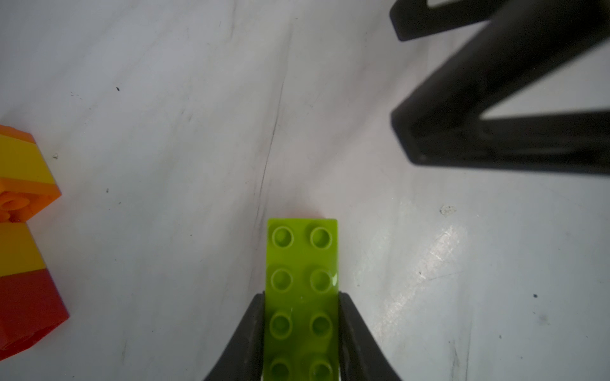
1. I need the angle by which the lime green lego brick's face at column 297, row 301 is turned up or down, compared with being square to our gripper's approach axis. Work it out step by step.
Normal (right, down, forward): (0.02, -0.21, -0.98)
Fingers: (-0.01, -0.47, 0.88)
Result: Up by 40°.
